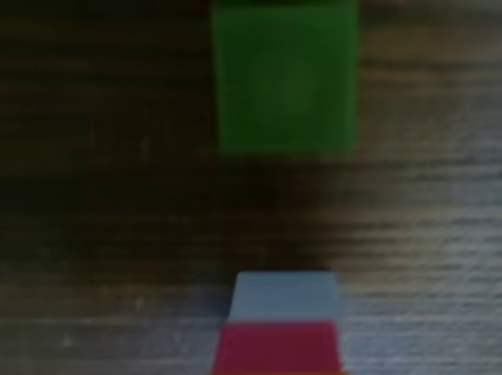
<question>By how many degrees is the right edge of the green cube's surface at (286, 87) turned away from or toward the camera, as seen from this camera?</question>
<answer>4° away from the camera.</answer>
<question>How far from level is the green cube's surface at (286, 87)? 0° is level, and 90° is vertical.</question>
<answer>4°.</answer>
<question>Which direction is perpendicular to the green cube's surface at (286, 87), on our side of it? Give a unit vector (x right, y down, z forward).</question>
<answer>x=0.00, y=0.19, z=-0.98</answer>
